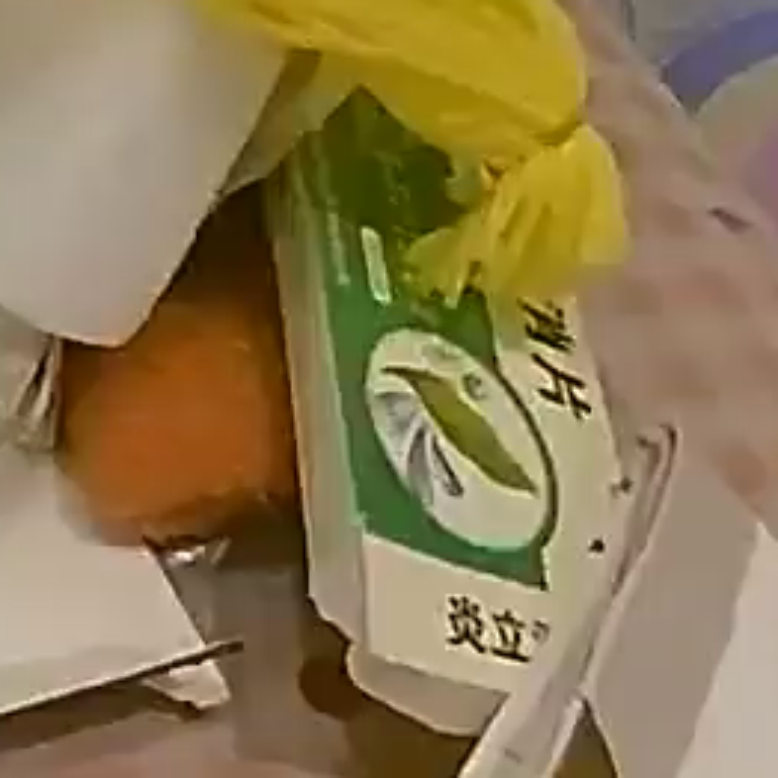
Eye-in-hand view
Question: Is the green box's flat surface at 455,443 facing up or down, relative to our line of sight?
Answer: Up

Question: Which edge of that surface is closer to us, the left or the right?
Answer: The left edge

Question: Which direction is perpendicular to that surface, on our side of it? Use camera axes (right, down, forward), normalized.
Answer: [0.64, -0.51, -0.57]

